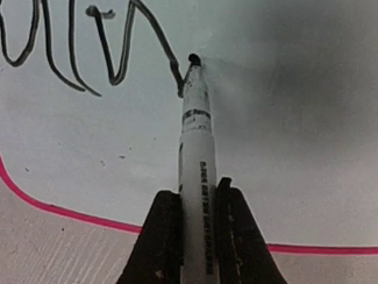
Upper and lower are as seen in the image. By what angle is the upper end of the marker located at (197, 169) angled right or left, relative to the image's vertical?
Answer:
left by 2 deg
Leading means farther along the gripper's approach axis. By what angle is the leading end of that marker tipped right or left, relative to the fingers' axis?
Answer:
left by 1 deg
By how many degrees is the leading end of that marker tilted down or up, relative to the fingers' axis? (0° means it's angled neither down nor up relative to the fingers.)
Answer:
up by 2 deg
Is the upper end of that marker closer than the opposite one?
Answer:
no
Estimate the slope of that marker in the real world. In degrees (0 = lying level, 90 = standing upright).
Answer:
31 deg
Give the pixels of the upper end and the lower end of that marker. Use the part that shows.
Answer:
(193, 55) and (201, 283)
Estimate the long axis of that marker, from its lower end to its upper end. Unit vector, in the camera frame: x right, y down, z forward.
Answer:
[-0.01, -0.74, 0.68]
